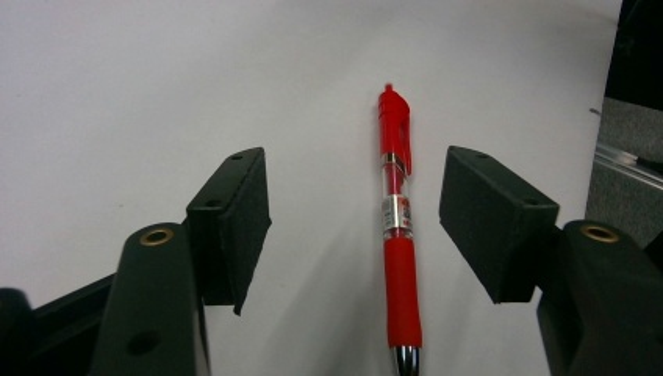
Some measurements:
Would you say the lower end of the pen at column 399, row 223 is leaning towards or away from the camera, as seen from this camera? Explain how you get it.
Ends: lower column 405, row 375; upper column 392, row 84
Axis, upper to lower (right, down, forward): [-0.07, 0.83, -0.56]
Result: towards
